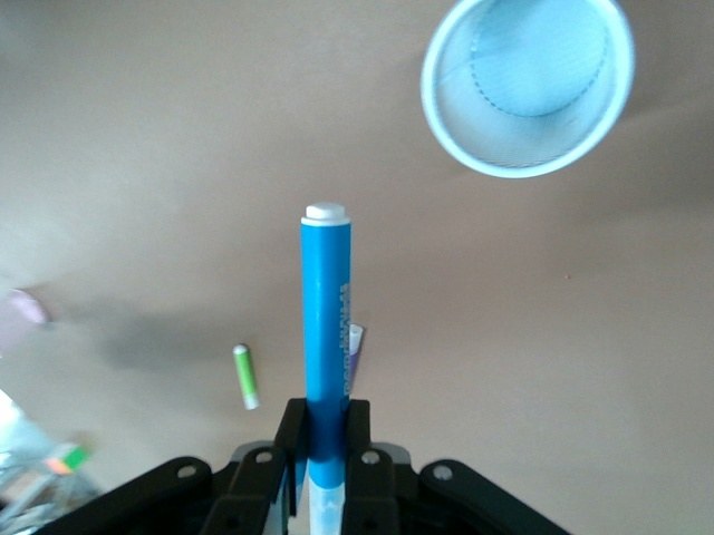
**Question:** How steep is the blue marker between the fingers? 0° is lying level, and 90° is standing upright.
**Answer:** 21 deg

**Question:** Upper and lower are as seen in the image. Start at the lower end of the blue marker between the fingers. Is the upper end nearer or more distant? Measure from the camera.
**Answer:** Nearer

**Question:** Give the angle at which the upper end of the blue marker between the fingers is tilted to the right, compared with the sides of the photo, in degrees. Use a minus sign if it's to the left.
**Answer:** 0

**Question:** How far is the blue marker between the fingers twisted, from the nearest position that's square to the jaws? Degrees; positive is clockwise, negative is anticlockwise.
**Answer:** 2

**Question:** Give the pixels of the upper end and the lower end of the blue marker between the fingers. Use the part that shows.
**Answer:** <325, 203> and <327, 533>

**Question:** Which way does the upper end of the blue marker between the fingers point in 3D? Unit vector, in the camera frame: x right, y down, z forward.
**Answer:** x=0.01, y=-0.97, z=-0.23

